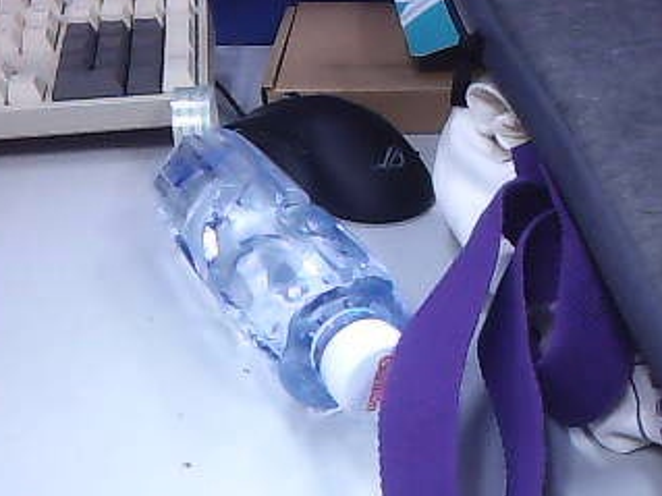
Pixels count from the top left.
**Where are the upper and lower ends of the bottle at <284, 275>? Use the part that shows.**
<178, 141> and <383, 401>

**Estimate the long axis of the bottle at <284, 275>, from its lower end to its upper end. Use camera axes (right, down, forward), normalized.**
x=-0.45, y=-0.52, z=0.73

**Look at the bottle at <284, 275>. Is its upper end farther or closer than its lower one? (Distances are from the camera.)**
Farther.

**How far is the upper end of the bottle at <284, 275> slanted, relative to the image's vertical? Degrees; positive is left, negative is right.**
38

